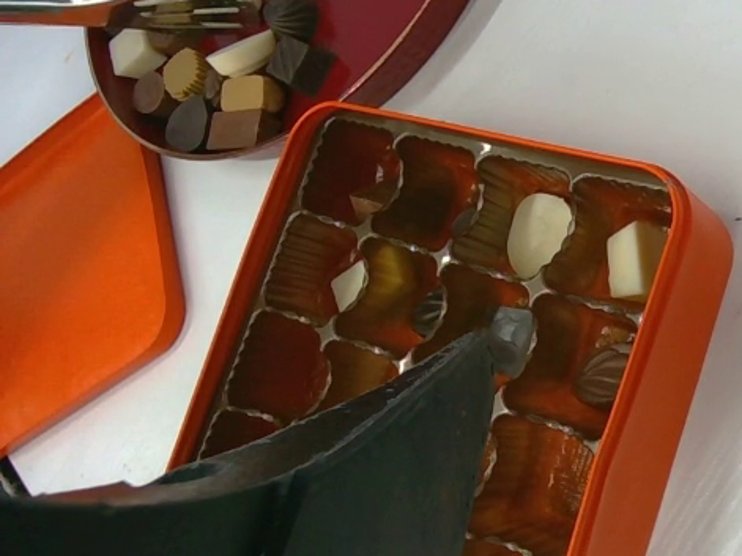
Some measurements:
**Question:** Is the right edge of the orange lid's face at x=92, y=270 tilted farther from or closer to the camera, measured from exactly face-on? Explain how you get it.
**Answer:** Normal (right, down, forward): [-0.70, -0.19, -0.69]
Result: closer

